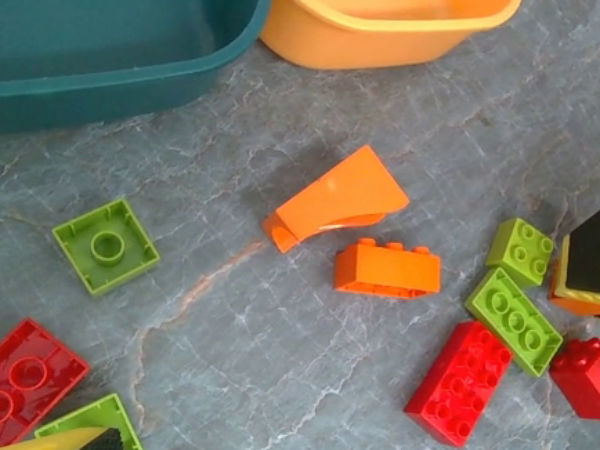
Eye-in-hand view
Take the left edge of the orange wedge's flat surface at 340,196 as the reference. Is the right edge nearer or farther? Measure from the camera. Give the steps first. Normal (right, down, forward): (0.30, -0.22, -0.93)
Result: Farther
